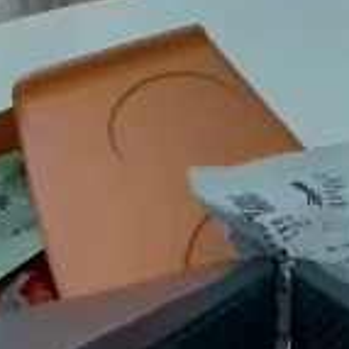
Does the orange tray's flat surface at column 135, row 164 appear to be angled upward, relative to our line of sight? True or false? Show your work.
Normal (right, down, forward): (-0.11, -0.54, -0.83)
Result: true
